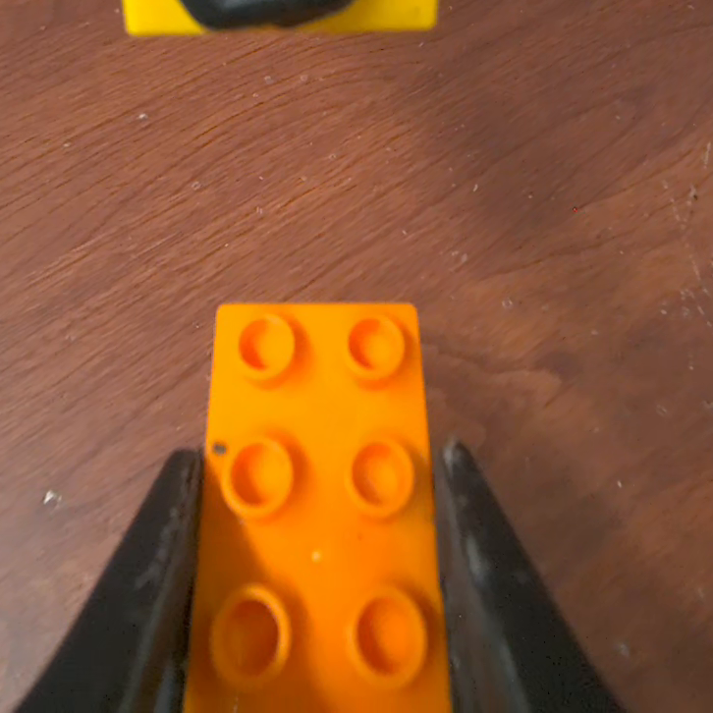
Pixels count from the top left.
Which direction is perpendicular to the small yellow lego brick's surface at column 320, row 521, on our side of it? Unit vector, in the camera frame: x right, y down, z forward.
x=0.06, y=-0.34, z=-0.94

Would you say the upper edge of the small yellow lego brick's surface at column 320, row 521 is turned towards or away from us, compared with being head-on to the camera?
away from us

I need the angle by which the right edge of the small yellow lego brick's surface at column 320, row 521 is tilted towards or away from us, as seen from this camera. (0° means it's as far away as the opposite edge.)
1 degree away from us

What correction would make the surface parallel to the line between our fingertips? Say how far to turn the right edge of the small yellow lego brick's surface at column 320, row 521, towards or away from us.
turn it 1 degree towards us

